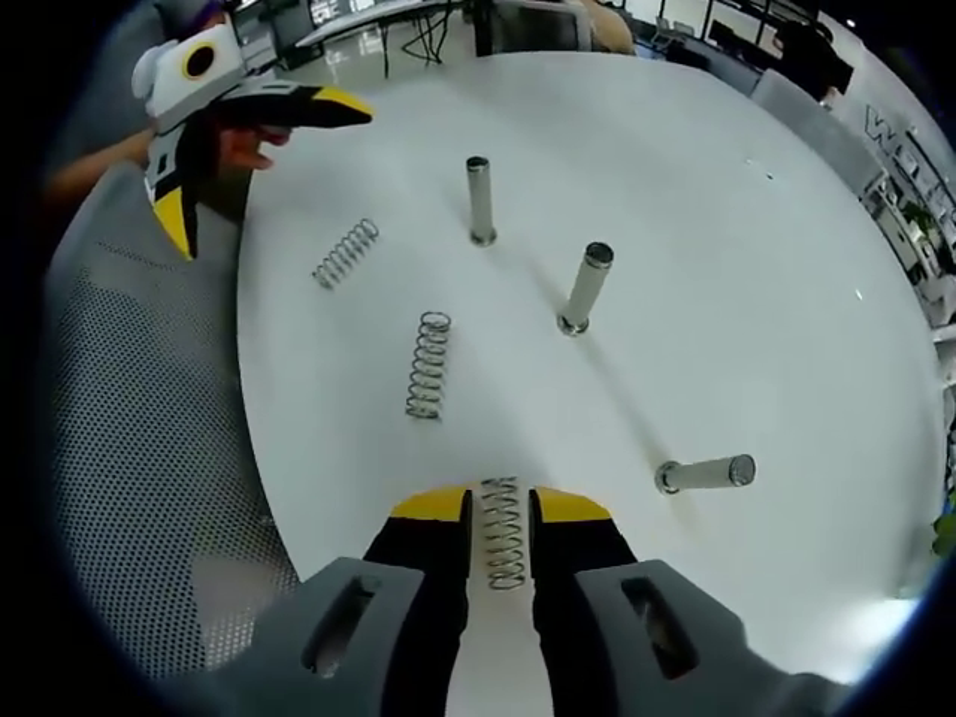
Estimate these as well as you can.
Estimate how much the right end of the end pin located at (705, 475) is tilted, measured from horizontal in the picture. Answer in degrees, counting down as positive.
-7
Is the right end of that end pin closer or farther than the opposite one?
closer
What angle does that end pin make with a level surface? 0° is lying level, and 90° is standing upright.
89 deg
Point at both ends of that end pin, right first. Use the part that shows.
(755, 467) and (654, 480)
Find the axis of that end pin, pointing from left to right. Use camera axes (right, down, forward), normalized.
[-0.10, -0.38, -0.92]
